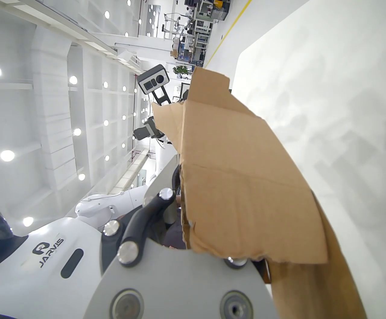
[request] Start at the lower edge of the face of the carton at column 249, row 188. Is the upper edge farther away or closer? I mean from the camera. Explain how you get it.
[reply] Normal (right, down, forward): (0.20, -0.60, -0.78)
Result: farther away
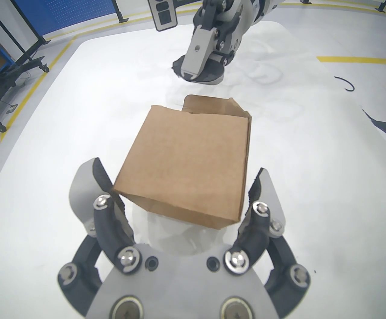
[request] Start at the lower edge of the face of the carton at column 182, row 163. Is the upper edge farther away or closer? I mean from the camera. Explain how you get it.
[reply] Normal (right, down, forward): (-0.01, -0.49, -0.87)
Result: farther away
